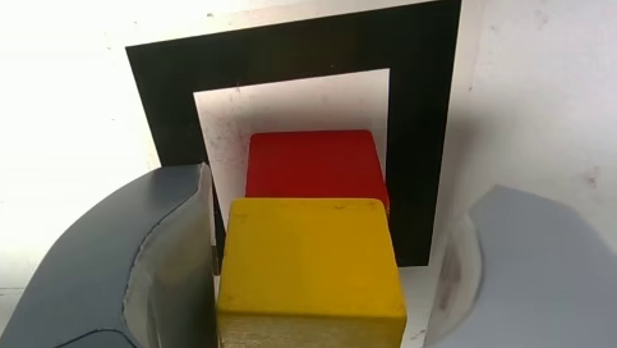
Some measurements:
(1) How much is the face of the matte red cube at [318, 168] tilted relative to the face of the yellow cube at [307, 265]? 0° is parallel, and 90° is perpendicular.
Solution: 3 degrees.
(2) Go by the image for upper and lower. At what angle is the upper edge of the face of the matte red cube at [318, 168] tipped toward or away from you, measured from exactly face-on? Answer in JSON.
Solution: {"direction": "away", "degrees": 53}
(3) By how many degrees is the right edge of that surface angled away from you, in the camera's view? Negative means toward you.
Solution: 1
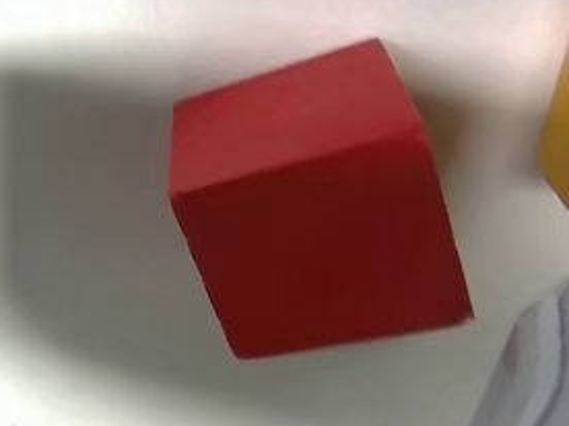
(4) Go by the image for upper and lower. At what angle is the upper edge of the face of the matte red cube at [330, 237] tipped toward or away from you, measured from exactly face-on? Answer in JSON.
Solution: {"direction": "toward", "degrees": 33}
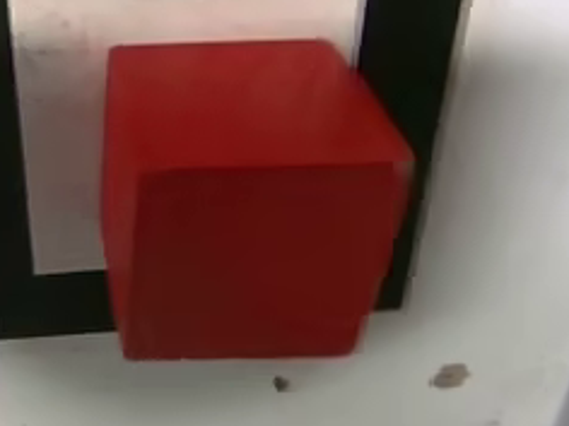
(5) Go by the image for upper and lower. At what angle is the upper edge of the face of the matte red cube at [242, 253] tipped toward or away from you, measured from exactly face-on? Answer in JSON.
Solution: {"direction": "toward", "degrees": 39}
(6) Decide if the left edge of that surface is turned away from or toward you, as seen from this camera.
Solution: Toward.
